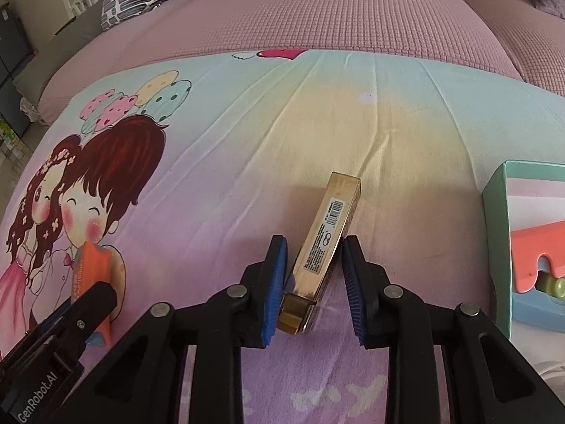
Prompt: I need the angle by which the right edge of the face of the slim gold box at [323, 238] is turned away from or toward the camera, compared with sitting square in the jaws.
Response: Toward the camera by 5°

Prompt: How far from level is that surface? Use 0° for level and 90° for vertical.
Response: 3°

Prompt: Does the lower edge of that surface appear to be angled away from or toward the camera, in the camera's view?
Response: Toward the camera

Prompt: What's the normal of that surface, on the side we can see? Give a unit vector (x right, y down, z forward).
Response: (-0.18, -0.42, -0.89)

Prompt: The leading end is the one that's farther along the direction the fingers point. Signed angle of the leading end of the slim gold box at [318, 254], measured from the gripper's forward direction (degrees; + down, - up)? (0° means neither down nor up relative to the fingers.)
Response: -46

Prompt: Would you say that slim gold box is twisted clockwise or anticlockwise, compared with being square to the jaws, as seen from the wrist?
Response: Clockwise

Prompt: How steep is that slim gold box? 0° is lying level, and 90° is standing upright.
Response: 1°

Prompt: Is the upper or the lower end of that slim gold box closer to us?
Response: The lower end

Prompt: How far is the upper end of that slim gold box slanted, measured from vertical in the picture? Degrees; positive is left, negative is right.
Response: -21

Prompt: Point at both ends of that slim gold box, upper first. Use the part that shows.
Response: [347, 174] and [286, 332]

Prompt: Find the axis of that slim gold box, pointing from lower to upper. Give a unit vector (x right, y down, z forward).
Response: (0.40, -0.87, 0.30)

